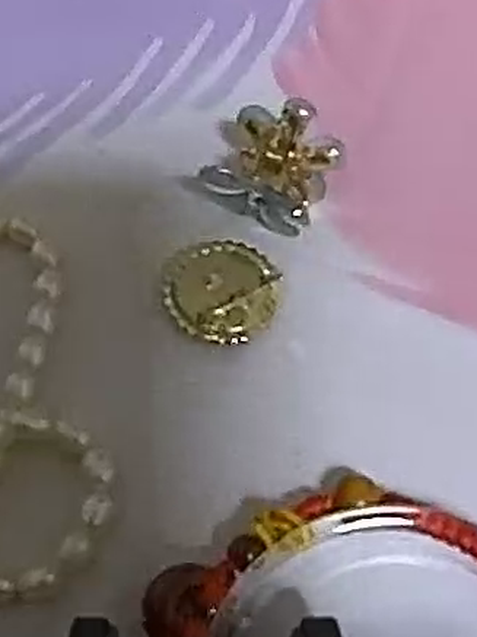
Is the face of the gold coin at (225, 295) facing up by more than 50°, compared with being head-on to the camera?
no
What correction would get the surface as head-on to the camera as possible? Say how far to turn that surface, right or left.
turn it 4° right
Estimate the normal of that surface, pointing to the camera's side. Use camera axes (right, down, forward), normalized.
x=-0.06, y=-0.44, z=-0.90
